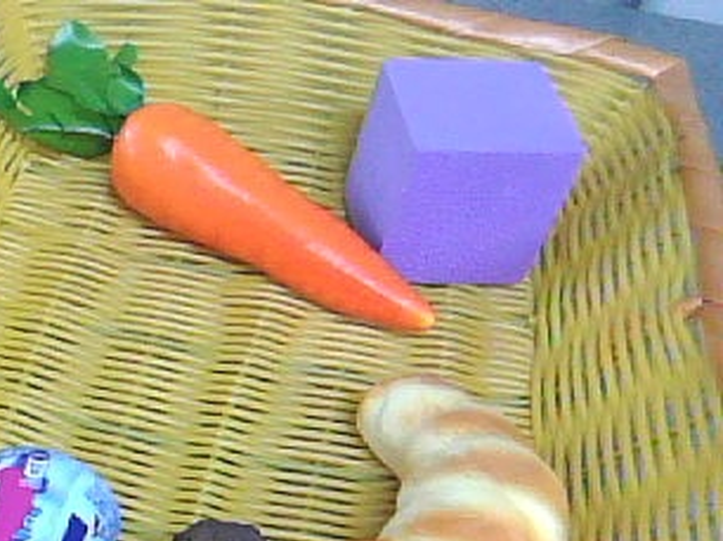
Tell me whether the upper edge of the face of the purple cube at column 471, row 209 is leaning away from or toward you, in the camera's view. toward me
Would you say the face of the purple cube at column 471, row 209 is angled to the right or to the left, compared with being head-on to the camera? to the right
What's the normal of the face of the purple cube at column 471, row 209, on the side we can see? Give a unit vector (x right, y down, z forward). (0.21, 0.63, -0.75)
